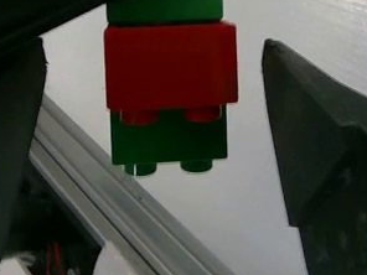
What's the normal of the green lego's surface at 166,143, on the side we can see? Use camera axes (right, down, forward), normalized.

(0.01, 0.40, -0.92)

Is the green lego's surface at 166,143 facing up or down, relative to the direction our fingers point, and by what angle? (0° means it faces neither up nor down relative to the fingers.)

43 degrees up.

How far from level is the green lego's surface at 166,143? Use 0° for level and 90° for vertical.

49 degrees.

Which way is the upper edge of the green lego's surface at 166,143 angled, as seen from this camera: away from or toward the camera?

Toward the camera.

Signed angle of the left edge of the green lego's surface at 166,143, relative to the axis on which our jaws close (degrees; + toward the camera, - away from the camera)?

0

